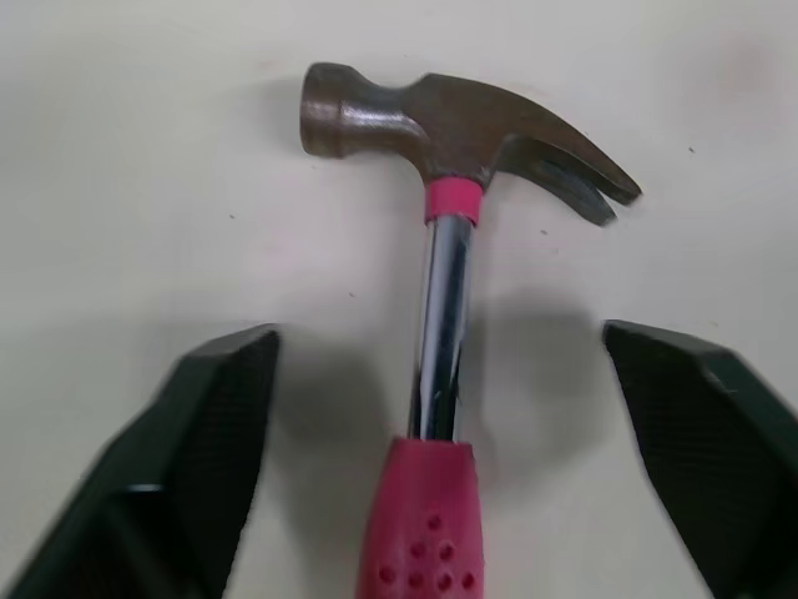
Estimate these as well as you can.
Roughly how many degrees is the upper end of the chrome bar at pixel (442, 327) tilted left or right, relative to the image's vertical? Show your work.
Ends: upper (452, 216); lower (431, 440)
Result: 5 degrees right

